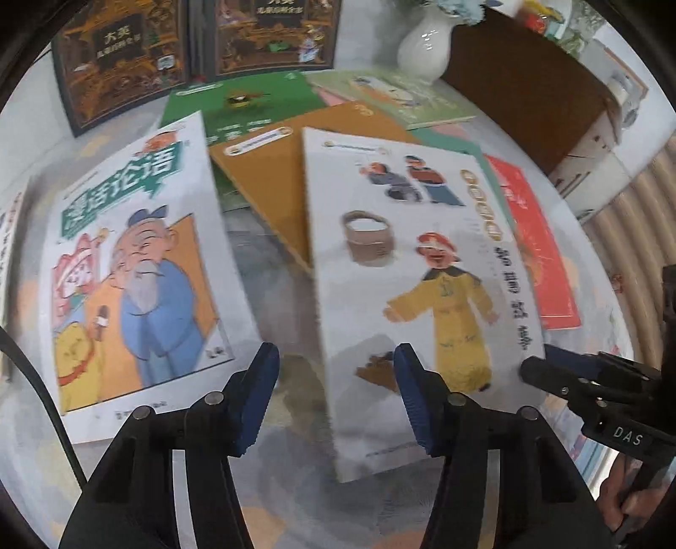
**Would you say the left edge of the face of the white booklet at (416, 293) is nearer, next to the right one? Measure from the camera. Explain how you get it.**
Normal (right, down, forward): [0.21, -0.39, -0.89]
Result: yes

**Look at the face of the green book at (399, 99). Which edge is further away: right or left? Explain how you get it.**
Normal (right, down, forward): [0.19, -0.51, -0.84]
Result: right

